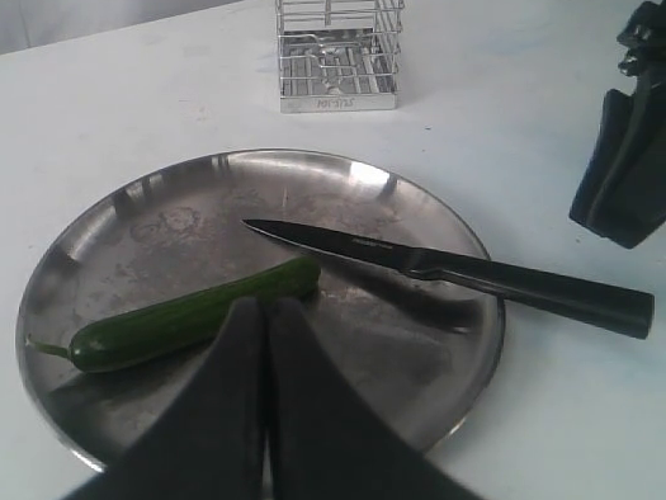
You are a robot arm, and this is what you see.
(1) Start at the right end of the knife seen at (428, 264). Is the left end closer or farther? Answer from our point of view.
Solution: farther
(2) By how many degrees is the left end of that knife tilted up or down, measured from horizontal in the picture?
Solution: up by 13°
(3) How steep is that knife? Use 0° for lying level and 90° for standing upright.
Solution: 13°
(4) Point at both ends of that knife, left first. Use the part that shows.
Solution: (244, 222) and (653, 315)
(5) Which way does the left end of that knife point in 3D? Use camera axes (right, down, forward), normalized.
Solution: x=-0.82, y=-0.19, z=0.55
